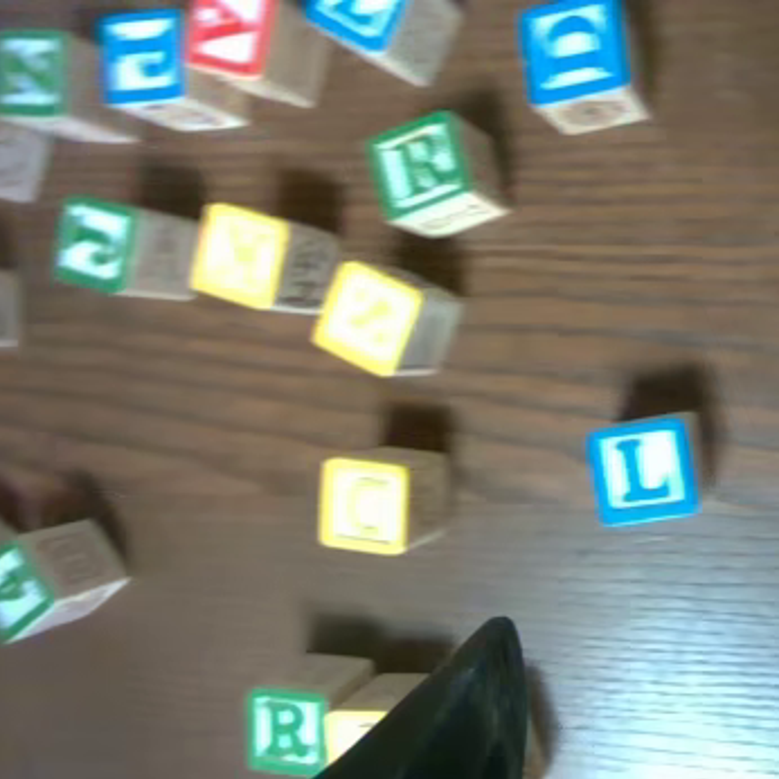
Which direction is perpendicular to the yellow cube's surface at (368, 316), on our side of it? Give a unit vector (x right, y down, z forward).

(-0.54, 0.08, -0.84)

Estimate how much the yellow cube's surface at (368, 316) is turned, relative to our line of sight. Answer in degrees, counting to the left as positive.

34

